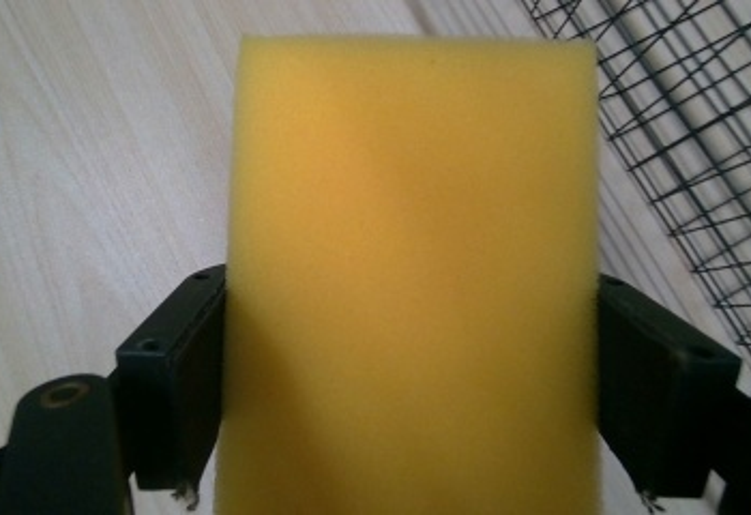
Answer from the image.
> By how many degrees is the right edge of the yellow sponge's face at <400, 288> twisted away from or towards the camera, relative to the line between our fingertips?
0 deg
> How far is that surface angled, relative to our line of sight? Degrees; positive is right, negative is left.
6
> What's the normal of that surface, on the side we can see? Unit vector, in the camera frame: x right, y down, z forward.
(0.05, -0.04, -1.00)
